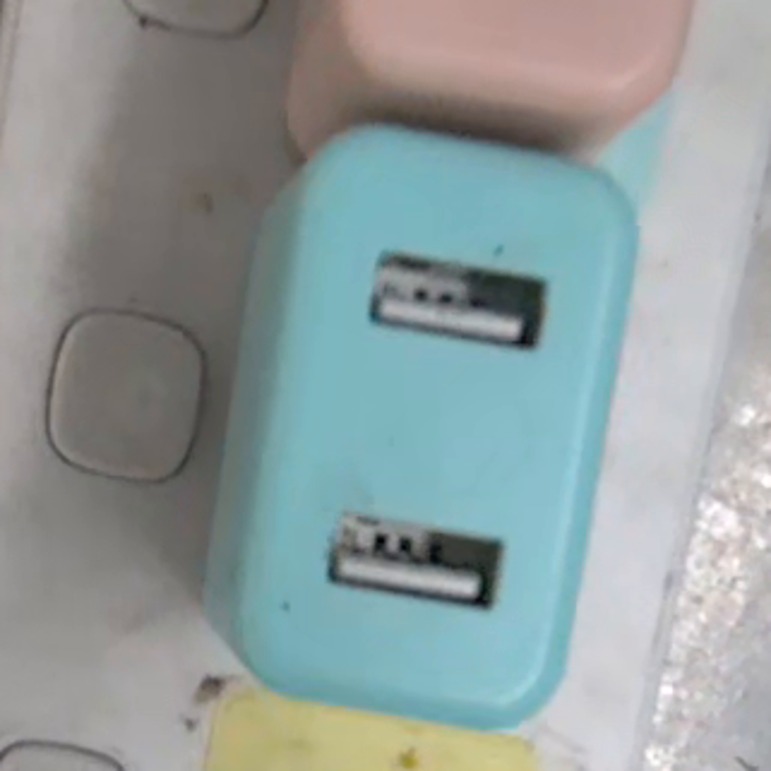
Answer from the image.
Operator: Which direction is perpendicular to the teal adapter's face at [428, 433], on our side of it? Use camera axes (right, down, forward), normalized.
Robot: (0.14, -0.02, -0.99)
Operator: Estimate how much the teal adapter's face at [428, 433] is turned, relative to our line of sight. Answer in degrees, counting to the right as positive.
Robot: 10
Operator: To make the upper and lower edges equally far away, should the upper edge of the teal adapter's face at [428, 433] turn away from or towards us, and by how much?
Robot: 0°
